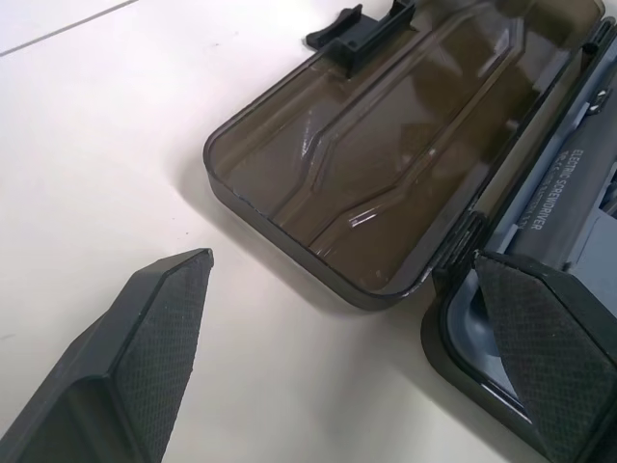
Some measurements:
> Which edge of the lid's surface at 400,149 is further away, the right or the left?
The right edge
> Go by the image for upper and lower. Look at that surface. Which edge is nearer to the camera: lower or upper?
The lower edge
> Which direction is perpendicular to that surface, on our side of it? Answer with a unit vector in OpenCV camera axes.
[0.11, -0.45, -0.88]
